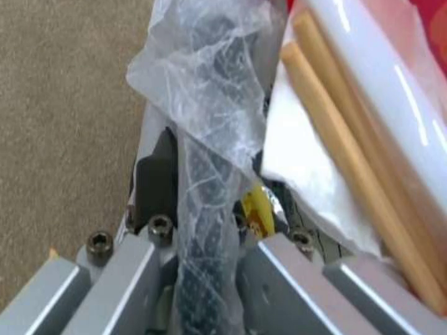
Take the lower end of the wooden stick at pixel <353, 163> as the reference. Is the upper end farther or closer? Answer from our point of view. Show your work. Ends: upper <285, 46>; lower <441, 313>
Axis, lower to upper (right, down, forward): x=-0.58, y=-0.81, z=-0.11
Result: Closer
